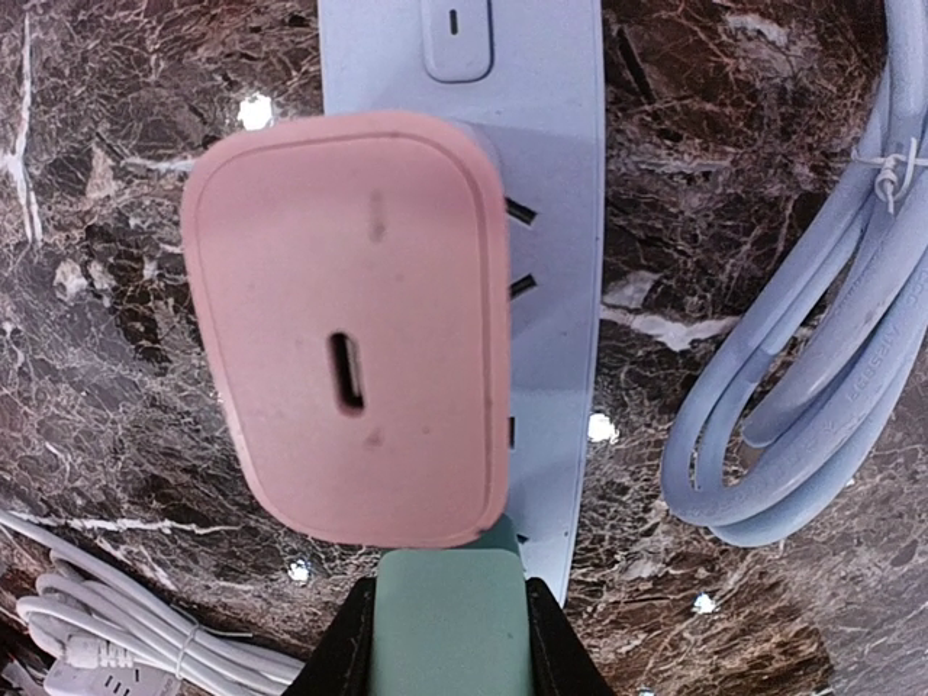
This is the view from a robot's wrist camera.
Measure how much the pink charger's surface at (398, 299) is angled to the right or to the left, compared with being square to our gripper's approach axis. 5° to the left
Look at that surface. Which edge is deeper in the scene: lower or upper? the lower edge
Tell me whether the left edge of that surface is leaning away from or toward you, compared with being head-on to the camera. away from me
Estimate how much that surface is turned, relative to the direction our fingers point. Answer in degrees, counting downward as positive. 0
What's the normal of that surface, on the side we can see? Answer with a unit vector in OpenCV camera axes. (-0.07, 0.43, -0.90)
